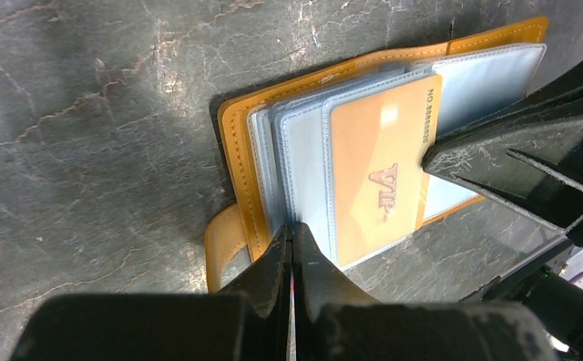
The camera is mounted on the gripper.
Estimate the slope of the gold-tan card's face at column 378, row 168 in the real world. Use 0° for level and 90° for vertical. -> 4 degrees.
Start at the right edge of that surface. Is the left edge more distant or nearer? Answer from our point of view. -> Nearer.
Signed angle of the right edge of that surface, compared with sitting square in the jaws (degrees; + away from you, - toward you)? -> 29
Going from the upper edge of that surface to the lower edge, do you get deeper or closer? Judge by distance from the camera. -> Deeper.
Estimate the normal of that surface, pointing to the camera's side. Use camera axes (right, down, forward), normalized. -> x=0.47, y=0.45, z=-0.76
